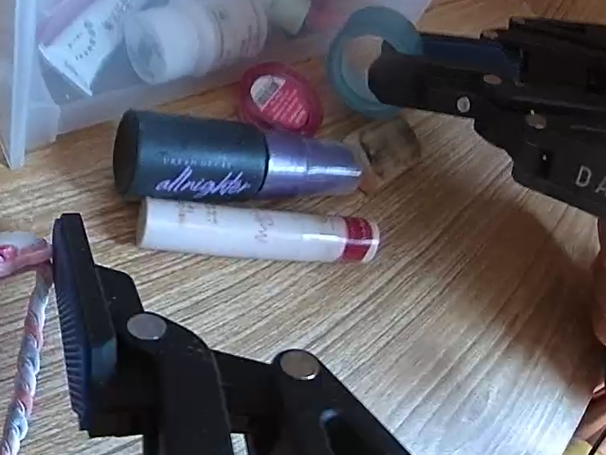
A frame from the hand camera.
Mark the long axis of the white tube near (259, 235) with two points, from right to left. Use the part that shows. (379, 243) and (138, 221)
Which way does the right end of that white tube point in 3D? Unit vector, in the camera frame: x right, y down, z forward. (0.86, 0.10, 0.50)
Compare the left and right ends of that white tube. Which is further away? Right
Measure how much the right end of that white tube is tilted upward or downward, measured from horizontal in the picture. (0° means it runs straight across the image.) 5° down
